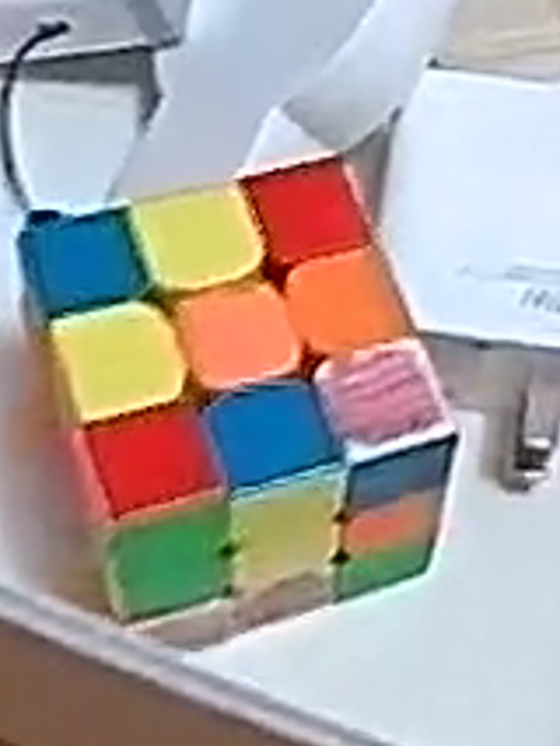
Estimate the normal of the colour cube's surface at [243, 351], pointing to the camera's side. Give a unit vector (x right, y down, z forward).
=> (0.03, -0.49, -0.87)
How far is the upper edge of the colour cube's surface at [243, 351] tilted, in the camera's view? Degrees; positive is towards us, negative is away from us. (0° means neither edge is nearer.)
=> -30
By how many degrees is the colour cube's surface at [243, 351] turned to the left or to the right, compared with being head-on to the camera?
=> 1 deg right.
